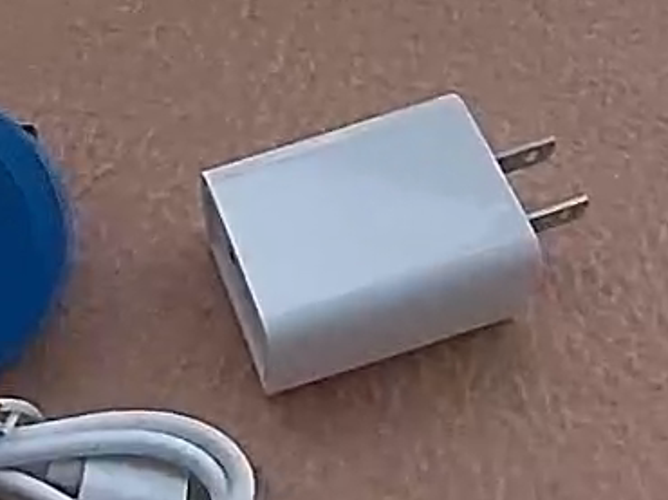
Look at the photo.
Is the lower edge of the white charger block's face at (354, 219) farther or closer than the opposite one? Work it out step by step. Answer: Normal (right, down, forward): [0.06, -0.49, -0.87]
Result: Closer
